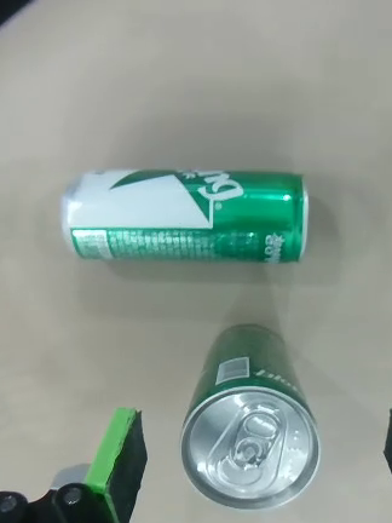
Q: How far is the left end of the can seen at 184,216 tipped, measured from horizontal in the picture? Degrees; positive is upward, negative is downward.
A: 1
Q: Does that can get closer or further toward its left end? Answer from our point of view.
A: Further
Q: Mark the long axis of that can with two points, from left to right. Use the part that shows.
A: 62,216 and 307,220
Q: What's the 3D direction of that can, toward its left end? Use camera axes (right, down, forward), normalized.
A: (-0.99, -0.03, 0.12)
